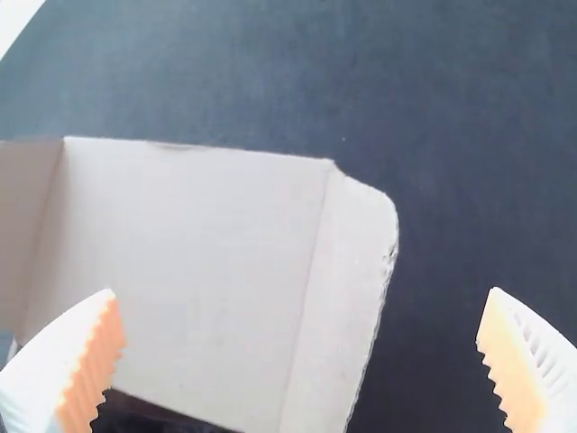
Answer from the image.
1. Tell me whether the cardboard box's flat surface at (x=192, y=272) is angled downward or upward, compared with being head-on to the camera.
up
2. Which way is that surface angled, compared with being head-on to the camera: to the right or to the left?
left
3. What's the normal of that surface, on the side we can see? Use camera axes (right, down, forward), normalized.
(-0.25, -0.26, -0.93)
